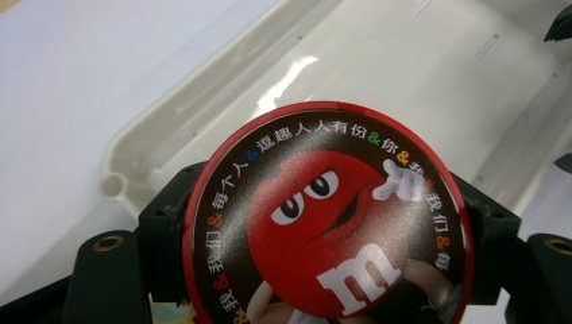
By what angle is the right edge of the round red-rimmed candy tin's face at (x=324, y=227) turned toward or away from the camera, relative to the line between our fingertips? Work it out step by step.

Normal (right, down, forward): x=0.01, y=-0.11, z=-0.99
Line between the fingertips: x=1.00, y=0.00, z=0.00
Result: 0°

